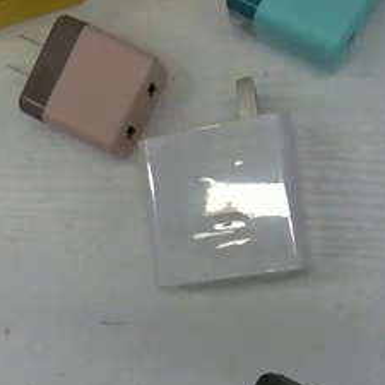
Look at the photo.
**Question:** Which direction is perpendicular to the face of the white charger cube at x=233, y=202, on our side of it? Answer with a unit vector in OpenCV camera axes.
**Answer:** x=-0.15, y=-0.13, z=-0.98

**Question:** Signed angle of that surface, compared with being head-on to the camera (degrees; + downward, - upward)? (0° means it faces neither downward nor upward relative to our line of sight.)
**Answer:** -7

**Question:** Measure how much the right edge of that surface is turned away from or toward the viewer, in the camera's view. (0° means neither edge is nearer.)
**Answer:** 6 degrees toward.

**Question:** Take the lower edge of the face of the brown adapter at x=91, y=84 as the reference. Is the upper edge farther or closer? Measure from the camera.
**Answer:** Farther.

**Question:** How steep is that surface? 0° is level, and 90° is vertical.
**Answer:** 3 degrees.

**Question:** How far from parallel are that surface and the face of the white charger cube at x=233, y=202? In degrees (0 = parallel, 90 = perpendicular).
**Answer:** 3 degrees.

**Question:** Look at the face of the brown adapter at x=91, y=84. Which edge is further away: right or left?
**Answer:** Left.

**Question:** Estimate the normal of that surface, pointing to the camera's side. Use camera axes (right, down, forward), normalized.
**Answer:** x=-0.12, y=-0.09, z=-0.99

